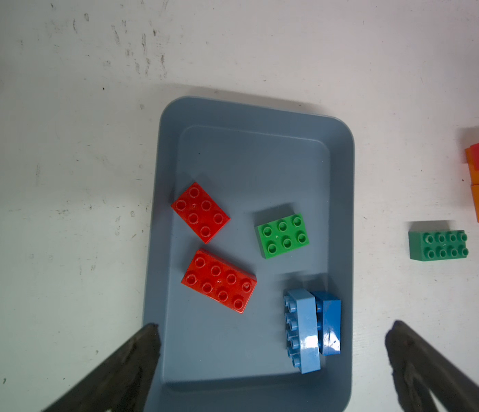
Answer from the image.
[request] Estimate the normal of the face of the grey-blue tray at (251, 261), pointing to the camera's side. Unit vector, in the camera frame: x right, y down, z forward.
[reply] [0.05, -0.07, -1.00]
